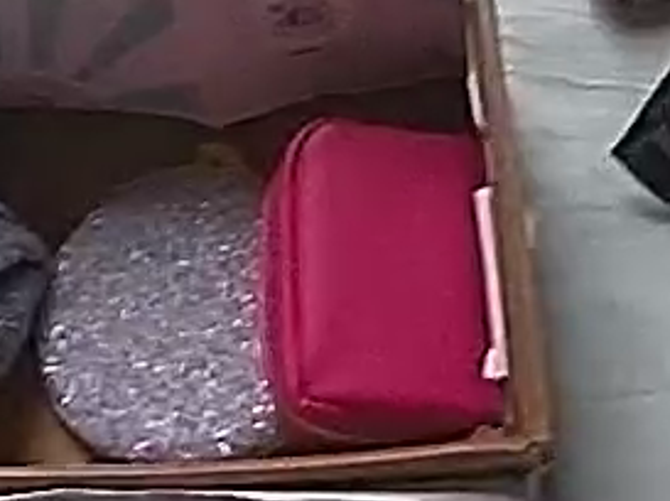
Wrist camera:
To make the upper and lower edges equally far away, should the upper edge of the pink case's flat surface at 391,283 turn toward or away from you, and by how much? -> Turn it 20° toward me.
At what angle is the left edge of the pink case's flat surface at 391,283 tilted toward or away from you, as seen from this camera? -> 6° toward.
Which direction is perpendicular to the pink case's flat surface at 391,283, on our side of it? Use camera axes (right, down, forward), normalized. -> x=0.07, y=-0.36, z=-0.93
